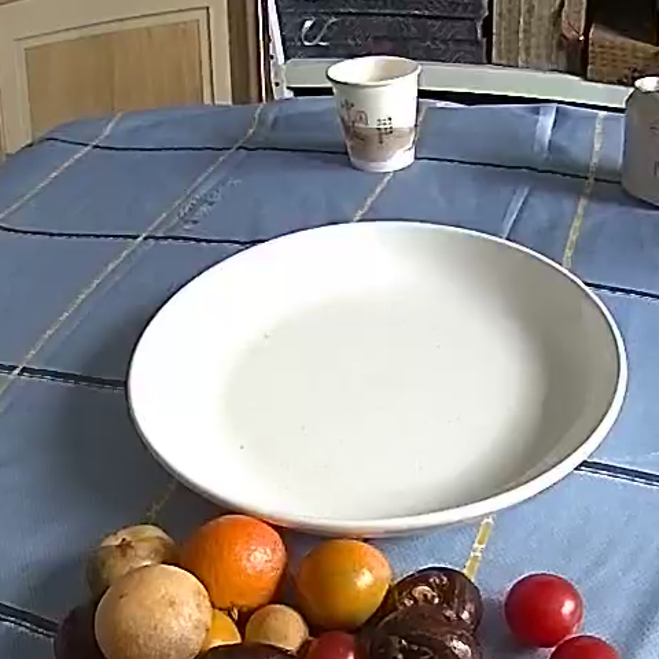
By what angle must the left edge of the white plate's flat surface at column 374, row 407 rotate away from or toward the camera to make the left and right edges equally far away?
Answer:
turn it toward the camera by 4°
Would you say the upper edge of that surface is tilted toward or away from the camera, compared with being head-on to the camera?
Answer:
away
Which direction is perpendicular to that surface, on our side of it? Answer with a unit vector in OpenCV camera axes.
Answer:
x=-0.09, y=-0.81, z=-0.58
